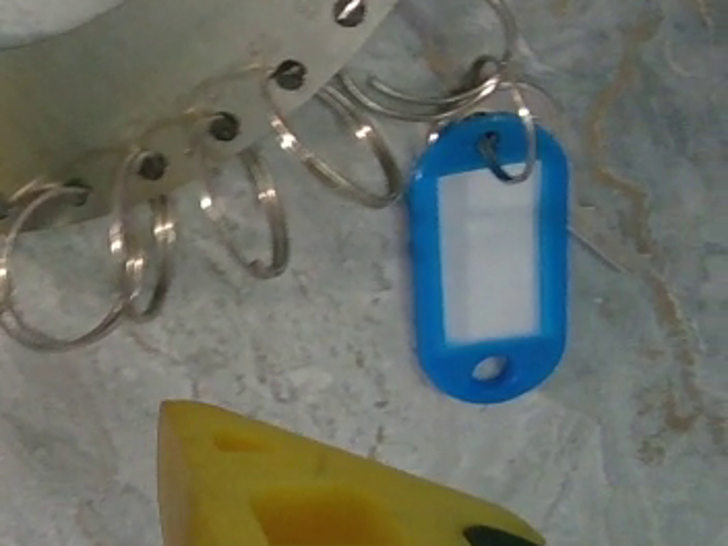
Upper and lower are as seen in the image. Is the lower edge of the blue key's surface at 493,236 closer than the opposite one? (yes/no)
No

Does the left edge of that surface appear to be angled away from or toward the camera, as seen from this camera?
Toward the camera

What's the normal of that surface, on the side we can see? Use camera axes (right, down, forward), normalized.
(0.30, 0.47, -0.83)

